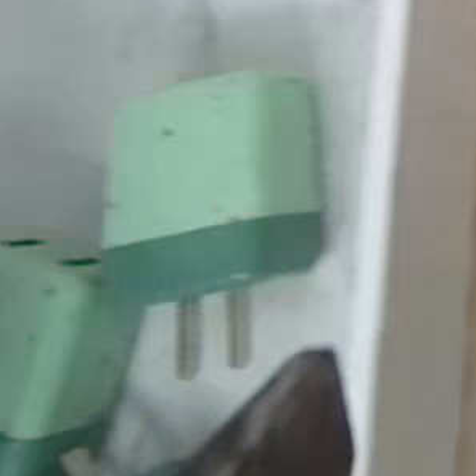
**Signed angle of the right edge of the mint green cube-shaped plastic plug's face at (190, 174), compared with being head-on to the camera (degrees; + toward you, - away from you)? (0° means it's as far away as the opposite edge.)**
35

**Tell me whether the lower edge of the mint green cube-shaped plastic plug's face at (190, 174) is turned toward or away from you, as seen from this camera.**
Toward me

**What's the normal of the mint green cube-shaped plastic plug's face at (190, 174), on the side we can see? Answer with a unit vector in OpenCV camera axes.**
(-0.53, -0.14, -0.83)

